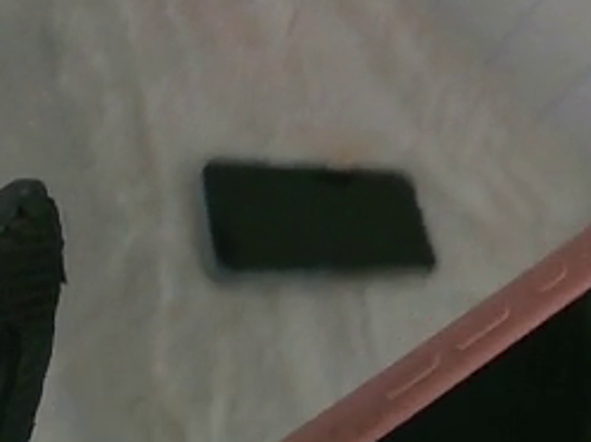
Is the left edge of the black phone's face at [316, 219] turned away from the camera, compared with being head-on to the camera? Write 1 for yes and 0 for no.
0
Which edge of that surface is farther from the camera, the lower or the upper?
Upper.
